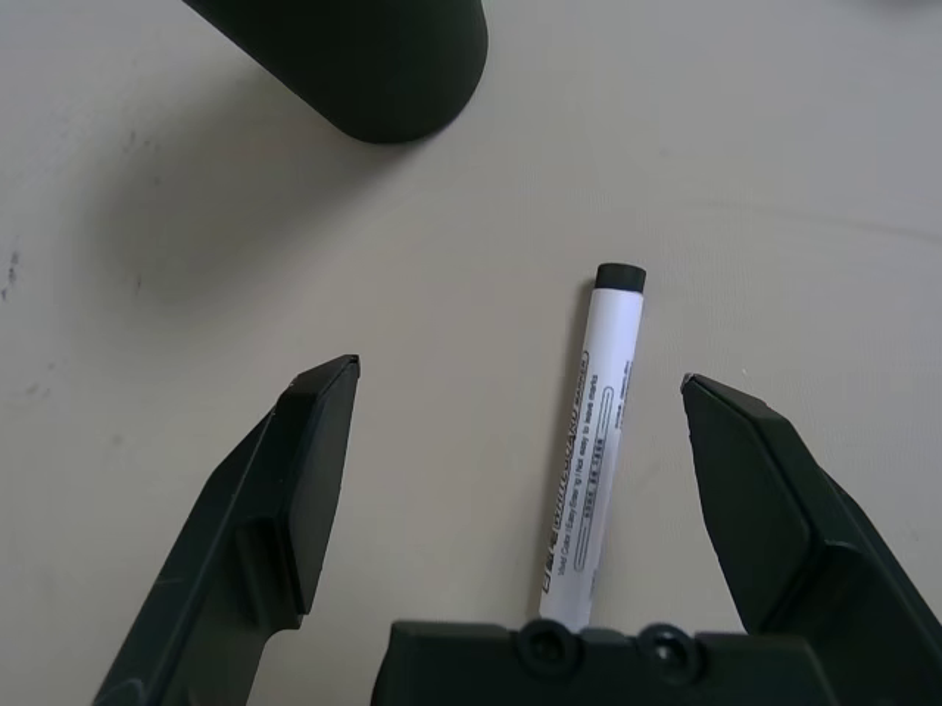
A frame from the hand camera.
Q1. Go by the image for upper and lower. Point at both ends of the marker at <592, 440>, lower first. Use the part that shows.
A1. <559, 627> and <621, 263>

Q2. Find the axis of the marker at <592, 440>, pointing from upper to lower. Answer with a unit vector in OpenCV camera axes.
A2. [-0.17, 0.99, -0.01]

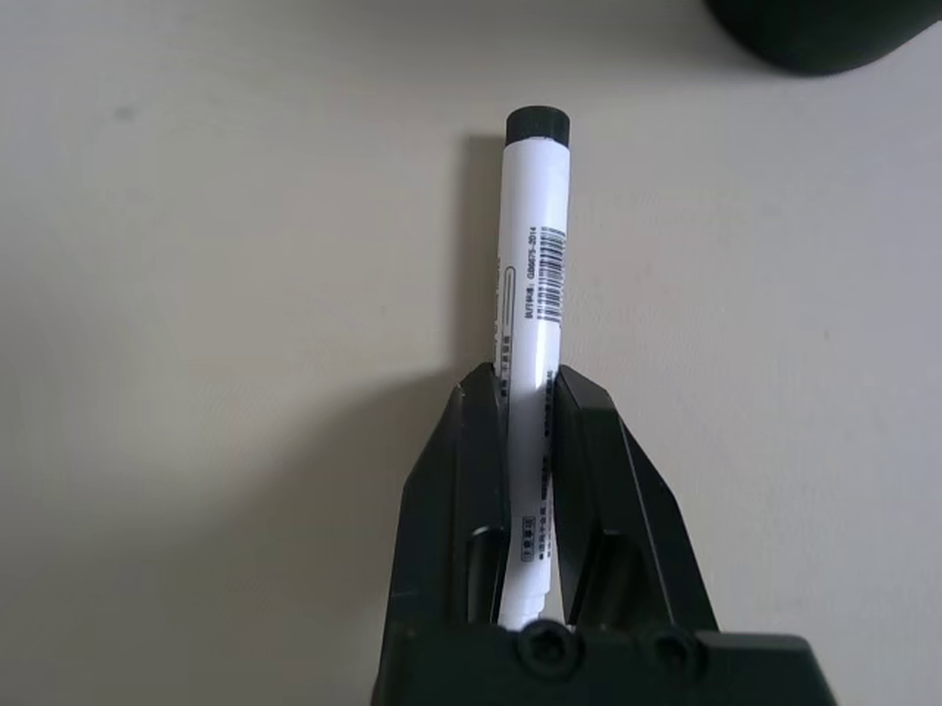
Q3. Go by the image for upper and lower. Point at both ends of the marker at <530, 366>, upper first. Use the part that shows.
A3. <531, 106> and <529, 630>

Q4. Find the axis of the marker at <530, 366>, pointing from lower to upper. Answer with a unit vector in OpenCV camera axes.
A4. [0.01, -1.00, 0.03]

